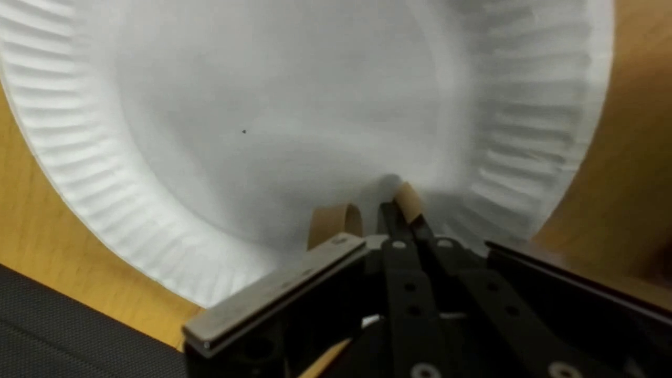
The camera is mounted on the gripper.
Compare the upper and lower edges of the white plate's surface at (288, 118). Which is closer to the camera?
the upper edge
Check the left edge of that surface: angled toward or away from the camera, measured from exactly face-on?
away from the camera
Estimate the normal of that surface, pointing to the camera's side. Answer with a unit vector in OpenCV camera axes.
x=-0.13, y=0.50, z=-0.86
